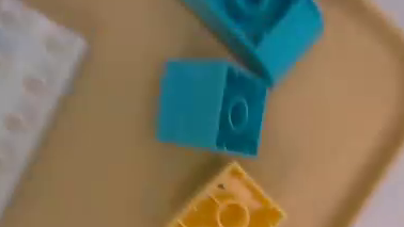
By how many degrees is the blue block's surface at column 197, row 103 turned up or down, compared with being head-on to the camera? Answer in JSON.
{"direction": "up", "degrees": 12}
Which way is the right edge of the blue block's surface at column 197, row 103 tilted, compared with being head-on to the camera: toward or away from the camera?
toward
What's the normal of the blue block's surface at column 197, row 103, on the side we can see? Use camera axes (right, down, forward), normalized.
(-0.63, -0.14, -0.76)
